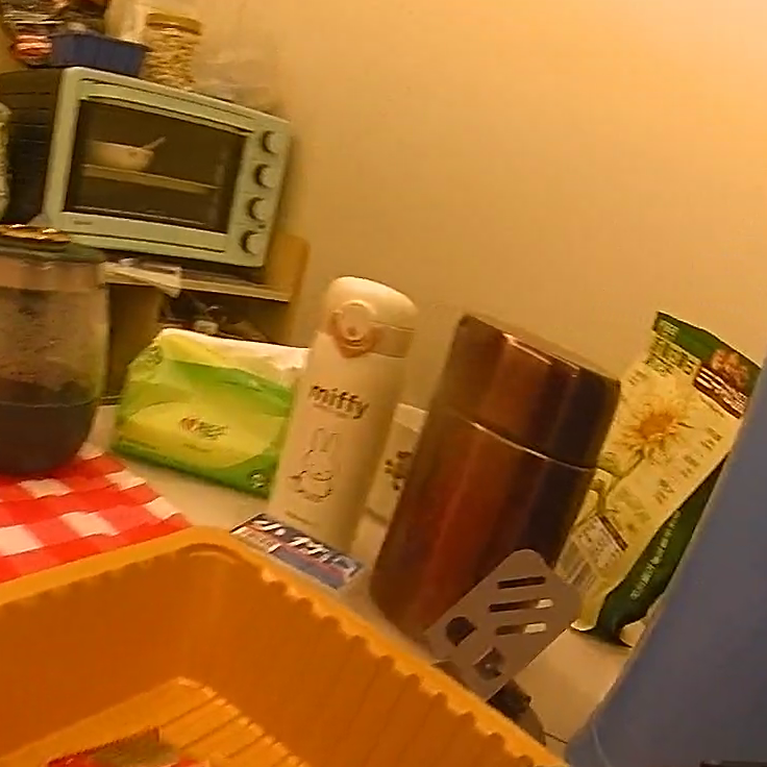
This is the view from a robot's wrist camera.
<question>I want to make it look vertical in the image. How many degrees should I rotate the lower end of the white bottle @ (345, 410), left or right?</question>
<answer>Turn it right by 15°</answer>
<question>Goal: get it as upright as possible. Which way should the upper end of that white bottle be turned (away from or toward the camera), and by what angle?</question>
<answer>Turn it away from the camera by 1°</answer>
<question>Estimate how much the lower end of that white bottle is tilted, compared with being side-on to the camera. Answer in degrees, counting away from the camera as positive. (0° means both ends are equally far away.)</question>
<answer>15</answer>
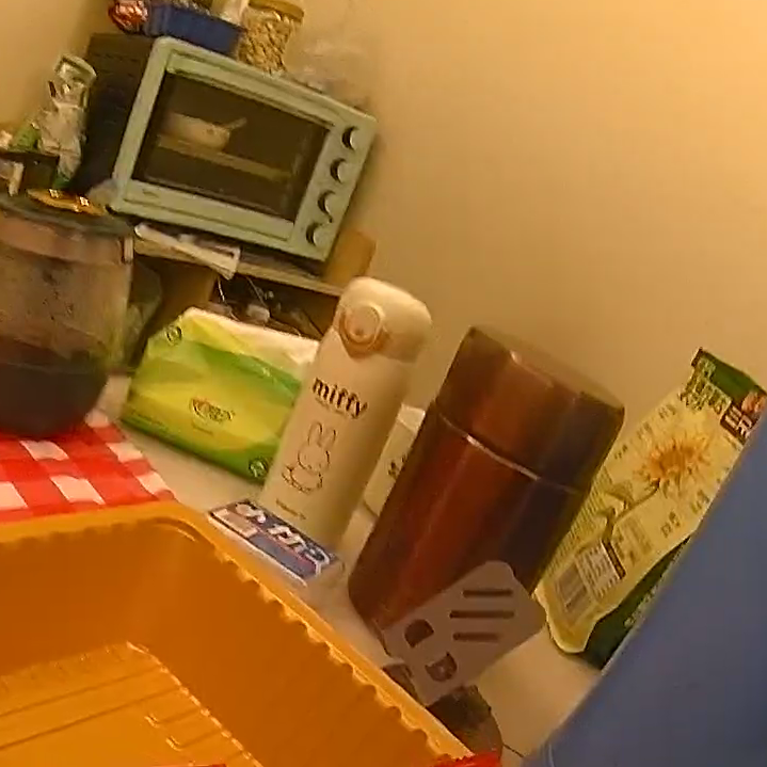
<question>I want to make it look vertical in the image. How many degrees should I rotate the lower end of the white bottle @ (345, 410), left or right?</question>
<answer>Turn it right by 22°</answer>
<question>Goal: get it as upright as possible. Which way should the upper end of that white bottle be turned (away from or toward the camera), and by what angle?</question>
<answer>0°</answer>
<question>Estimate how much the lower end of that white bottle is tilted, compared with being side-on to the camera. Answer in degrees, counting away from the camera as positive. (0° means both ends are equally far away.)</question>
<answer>16</answer>
